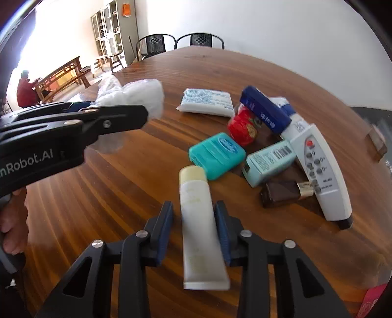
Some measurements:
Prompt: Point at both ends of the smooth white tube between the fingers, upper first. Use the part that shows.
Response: (193,165) and (206,293)

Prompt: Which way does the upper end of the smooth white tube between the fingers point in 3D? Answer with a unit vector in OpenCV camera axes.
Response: [-0.09, -0.69, 0.72]

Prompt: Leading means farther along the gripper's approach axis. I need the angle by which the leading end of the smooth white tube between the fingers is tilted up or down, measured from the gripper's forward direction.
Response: 32 deg up

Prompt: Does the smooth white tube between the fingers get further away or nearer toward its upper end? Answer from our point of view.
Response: further away

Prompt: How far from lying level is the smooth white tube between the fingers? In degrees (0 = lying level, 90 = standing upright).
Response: 8 deg

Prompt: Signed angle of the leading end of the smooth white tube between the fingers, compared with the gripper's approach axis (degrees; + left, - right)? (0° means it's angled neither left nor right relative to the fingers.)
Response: 5

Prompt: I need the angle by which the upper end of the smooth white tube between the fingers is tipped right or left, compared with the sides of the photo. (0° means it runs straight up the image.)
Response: 6 deg left

